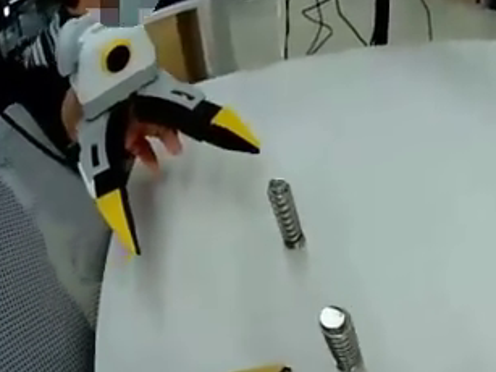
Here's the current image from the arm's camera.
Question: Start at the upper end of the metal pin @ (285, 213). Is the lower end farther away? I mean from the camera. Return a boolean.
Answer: true

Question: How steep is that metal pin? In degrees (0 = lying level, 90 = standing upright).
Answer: 89 degrees

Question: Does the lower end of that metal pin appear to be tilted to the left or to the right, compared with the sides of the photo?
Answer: to the right

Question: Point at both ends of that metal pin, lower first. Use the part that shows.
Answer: (297, 247) and (275, 178)

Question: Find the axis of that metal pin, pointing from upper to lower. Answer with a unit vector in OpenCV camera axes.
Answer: x=0.29, y=0.76, z=0.59

